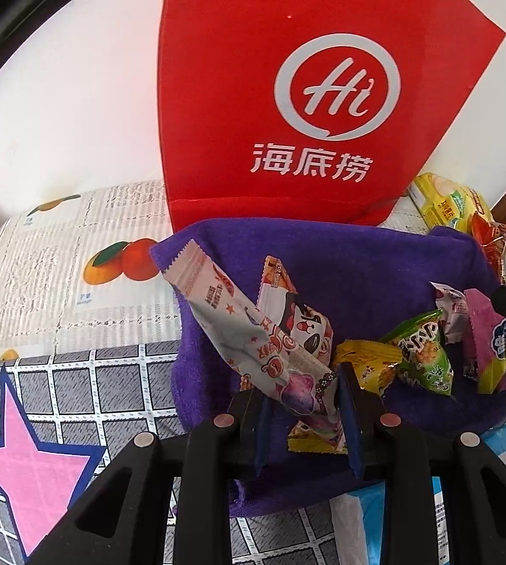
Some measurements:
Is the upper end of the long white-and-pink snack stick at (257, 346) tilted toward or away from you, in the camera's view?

Toward.

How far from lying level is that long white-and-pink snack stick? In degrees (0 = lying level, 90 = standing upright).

32°.

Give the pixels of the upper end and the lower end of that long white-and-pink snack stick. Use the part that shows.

(173, 255) and (348, 430)

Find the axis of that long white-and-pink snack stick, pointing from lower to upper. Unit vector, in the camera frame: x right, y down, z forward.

[-0.64, -0.74, -0.20]

